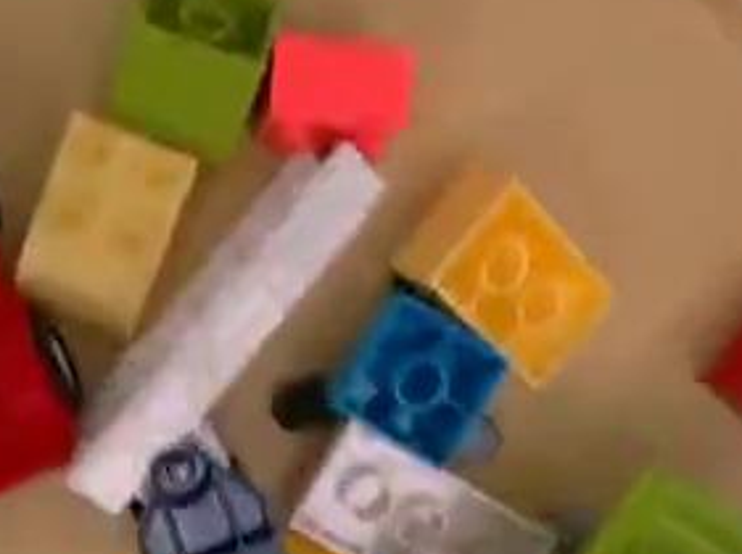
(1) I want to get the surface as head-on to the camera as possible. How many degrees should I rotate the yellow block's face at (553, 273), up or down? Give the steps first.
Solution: Normal (right, down, forward): x=0.42, y=0.23, z=-0.88
Result: turn it 16 deg up
